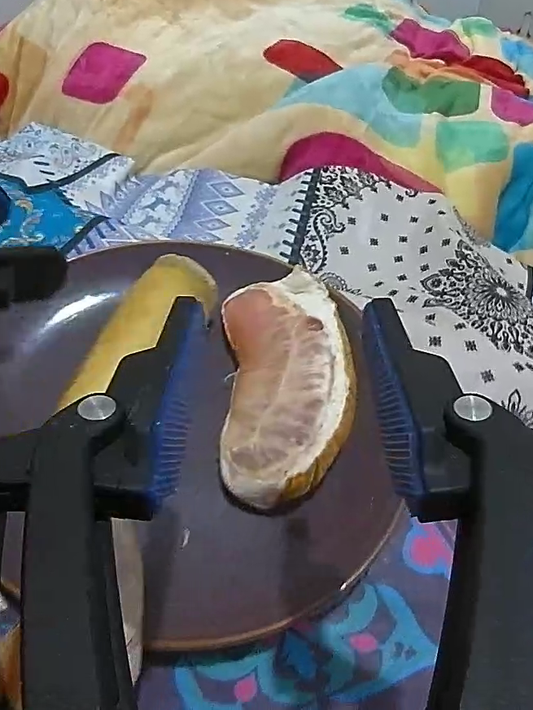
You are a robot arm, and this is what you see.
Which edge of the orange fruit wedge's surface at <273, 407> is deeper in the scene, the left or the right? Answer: the left edge
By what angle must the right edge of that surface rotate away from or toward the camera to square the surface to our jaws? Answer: turn it 21 degrees away from the camera
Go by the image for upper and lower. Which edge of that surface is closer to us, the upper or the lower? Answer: the lower edge
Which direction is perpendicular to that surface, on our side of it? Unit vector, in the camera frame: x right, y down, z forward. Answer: (-0.37, -0.57, -0.73)
